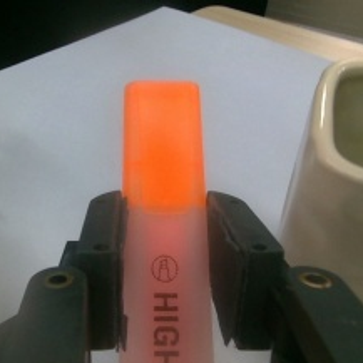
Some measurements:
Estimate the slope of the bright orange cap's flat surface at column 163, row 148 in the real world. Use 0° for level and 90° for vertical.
29 degrees
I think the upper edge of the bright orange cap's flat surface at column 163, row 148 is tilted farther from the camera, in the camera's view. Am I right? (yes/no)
yes
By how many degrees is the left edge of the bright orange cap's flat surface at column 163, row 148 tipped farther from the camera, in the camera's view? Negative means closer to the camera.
7
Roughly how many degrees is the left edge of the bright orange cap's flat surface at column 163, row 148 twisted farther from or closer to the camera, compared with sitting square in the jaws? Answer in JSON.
{"direction": "farther", "degrees": 12}
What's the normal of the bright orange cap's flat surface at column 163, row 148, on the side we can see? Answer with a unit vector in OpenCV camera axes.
(-0.07, -0.33, -0.94)
